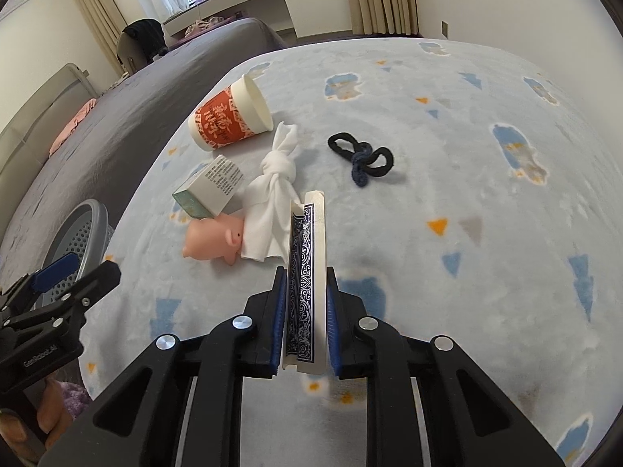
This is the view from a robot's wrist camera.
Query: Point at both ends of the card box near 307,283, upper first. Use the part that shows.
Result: 309,190 and 305,374
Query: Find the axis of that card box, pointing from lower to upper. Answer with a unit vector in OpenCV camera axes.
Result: x=0.02, y=-0.96, z=0.29
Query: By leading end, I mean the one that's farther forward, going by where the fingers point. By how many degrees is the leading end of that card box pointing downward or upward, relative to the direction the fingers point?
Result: 55° up
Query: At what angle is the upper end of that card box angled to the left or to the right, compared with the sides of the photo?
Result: 2° right
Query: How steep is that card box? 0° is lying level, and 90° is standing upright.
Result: 13°
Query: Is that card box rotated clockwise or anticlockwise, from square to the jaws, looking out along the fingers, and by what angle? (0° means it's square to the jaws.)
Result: 2° clockwise
